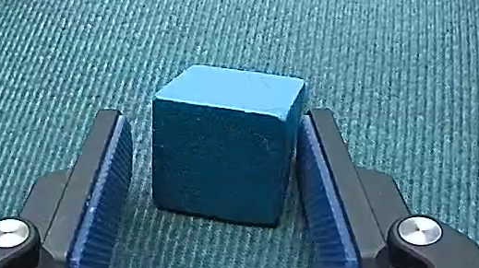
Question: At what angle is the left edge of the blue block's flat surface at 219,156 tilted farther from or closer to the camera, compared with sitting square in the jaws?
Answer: 15 degrees farther from the camera.

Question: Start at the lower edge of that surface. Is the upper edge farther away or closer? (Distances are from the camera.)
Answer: Closer.

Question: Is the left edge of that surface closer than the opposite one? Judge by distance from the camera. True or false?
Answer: False.

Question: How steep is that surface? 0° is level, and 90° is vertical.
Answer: 48 degrees.

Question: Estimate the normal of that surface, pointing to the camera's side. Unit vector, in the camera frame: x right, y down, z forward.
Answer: [-0.23, 0.42, -0.88]

